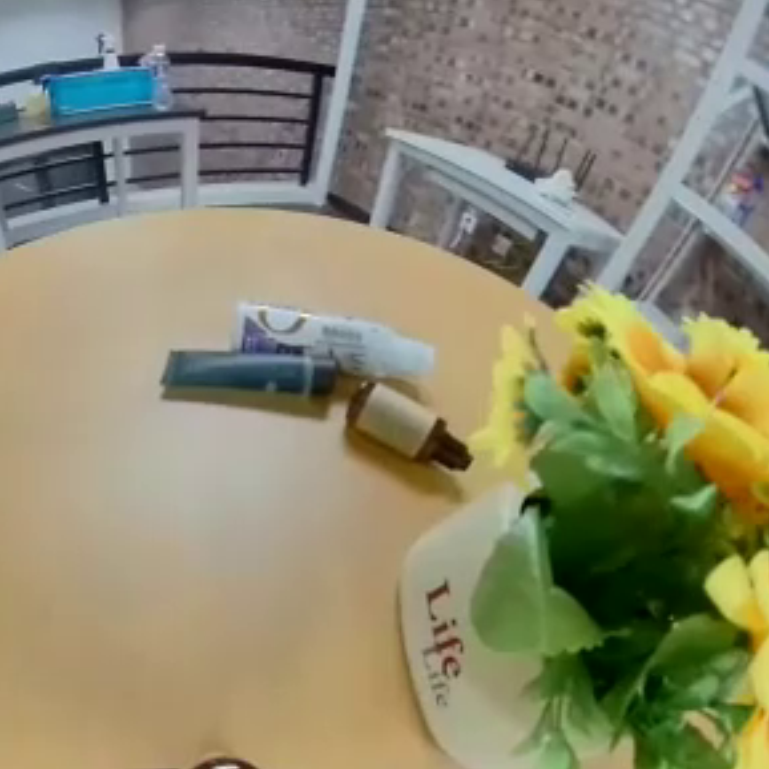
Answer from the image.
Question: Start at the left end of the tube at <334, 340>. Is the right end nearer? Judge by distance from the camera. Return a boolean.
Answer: false

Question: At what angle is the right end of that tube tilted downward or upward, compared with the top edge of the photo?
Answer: down by 13 degrees

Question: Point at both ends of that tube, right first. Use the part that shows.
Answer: <433, 366> and <236, 321>

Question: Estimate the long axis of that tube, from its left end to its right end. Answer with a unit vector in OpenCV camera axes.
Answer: x=0.91, y=0.23, z=0.34

